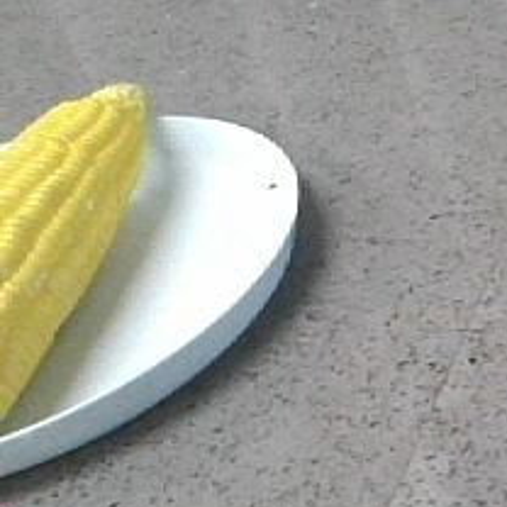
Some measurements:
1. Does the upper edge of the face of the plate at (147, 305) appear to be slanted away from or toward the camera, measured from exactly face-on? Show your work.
Normal (right, down, forward): [-0.34, -0.80, -0.49]
Result: Away.
